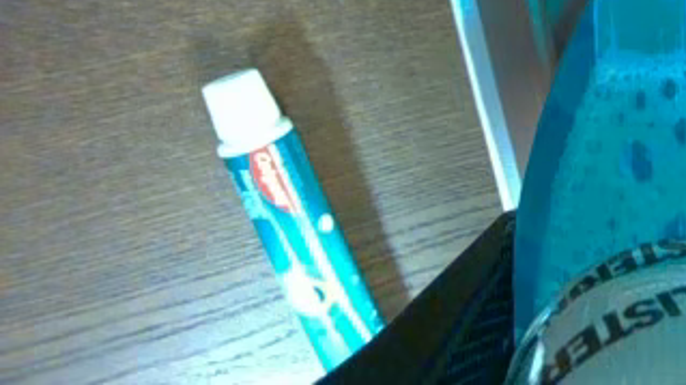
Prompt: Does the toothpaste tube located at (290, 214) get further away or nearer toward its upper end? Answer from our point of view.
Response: Nearer.

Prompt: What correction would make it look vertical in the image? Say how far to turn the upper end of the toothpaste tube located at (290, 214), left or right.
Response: Turn it 23 degrees right.

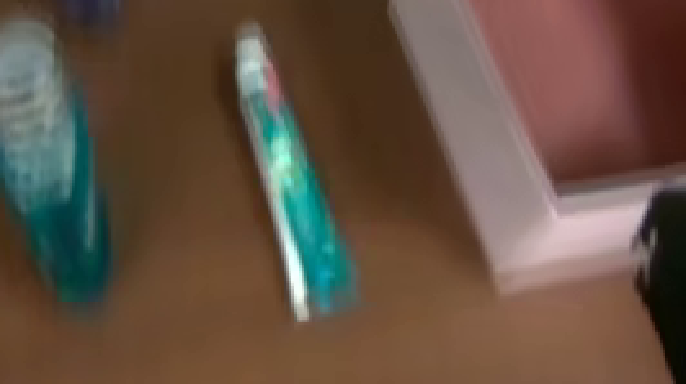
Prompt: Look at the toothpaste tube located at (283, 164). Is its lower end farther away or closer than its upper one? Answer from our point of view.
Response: Closer.

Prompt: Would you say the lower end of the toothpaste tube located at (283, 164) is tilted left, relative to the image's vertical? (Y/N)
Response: N

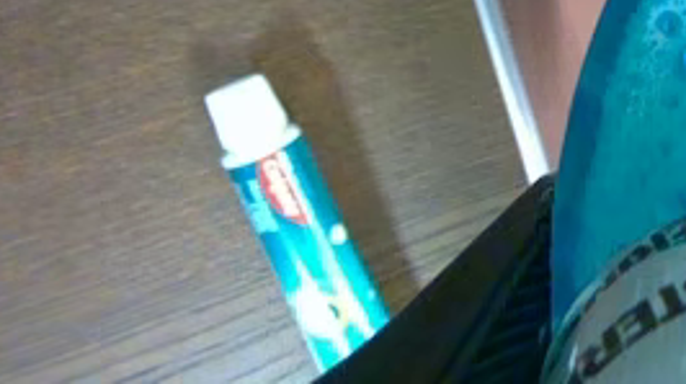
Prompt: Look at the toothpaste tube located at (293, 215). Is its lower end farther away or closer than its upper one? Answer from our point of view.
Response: Farther away.

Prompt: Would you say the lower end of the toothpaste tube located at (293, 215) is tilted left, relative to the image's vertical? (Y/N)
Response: N

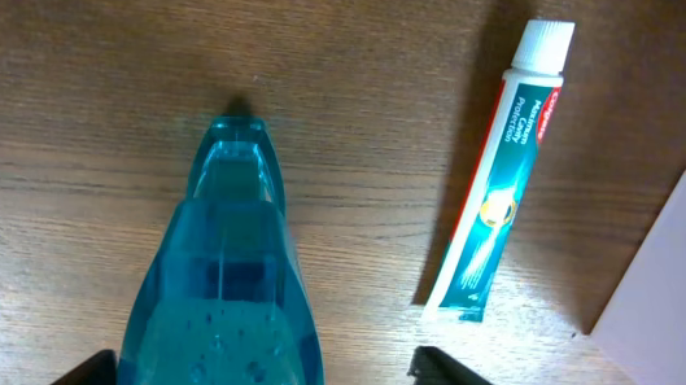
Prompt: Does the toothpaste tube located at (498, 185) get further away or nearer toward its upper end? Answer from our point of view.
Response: Nearer.

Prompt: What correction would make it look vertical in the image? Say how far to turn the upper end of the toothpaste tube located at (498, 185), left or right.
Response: Turn it 18 degrees left.

